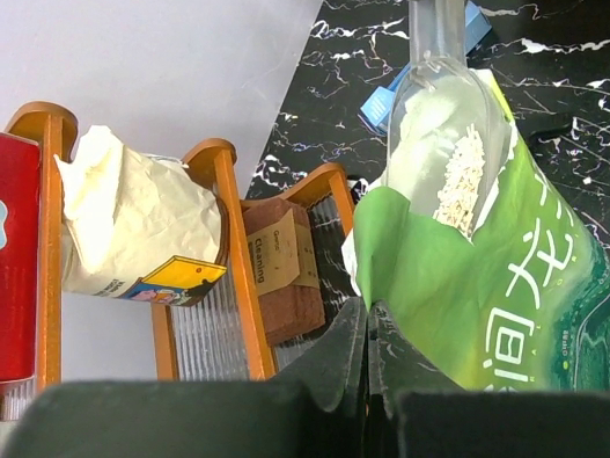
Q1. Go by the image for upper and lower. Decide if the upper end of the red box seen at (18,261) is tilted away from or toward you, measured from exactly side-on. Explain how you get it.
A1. Ends: upper (20,136); lower (16,387)
Axis, lower to upper (right, down, forward): [-0.20, -0.89, 0.41]
Result: away

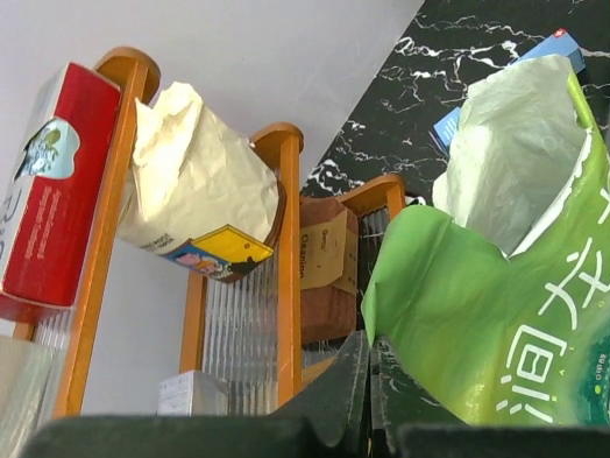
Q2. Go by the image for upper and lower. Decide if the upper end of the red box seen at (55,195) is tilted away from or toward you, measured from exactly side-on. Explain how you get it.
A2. Ends: upper (86,68); lower (25,321)
Axis, lower to upper (right, down, forward): [0.01, -0.87, 0.49]
Result: away

